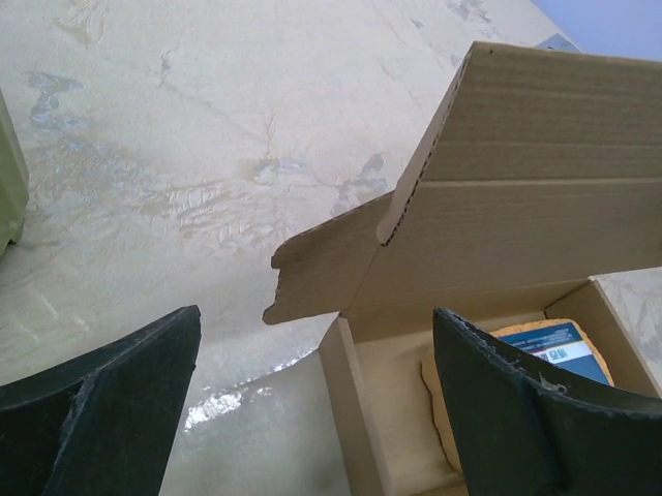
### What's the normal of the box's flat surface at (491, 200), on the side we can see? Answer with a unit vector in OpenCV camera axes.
(0.23, 0.82, -0.53)

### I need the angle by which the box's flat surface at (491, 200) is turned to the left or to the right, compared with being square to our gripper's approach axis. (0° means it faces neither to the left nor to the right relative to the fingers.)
14° to the right

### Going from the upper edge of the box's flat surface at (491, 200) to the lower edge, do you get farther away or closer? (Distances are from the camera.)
farther away

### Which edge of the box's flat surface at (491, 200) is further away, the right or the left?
the right edge

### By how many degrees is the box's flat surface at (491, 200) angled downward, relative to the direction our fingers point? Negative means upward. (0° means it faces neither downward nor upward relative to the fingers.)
9

